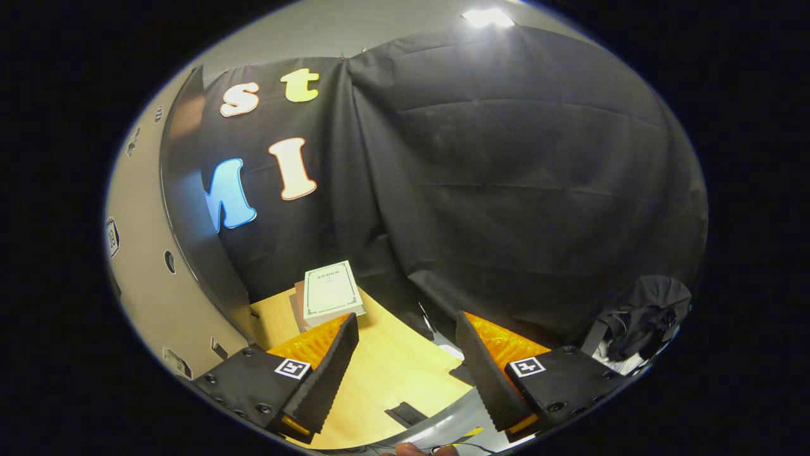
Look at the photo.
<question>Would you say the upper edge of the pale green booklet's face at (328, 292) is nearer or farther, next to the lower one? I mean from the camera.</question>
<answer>farther</answer>
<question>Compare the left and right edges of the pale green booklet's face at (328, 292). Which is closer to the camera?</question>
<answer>the right edge</answer>
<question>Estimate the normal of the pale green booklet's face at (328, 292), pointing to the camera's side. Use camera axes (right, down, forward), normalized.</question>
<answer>[-0.19, -0.88, -0.44]</answer>
